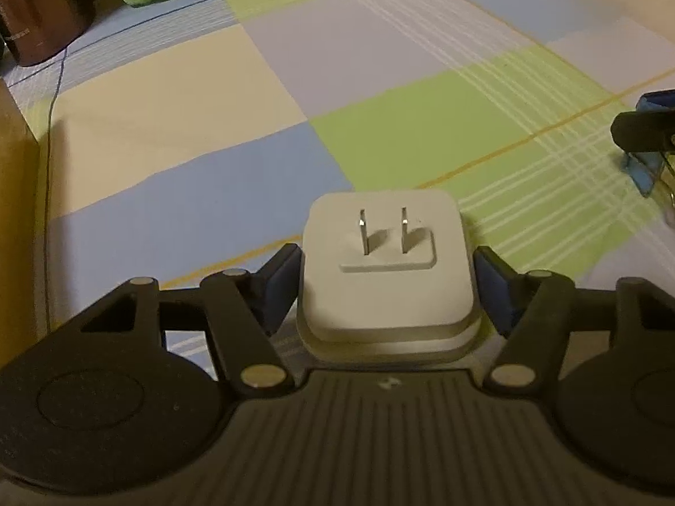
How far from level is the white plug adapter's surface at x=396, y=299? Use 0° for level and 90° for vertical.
1°

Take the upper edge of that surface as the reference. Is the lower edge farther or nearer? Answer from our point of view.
Nearer

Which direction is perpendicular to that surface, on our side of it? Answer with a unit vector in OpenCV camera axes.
x=-0.12, y=-0.51, z=-0.85

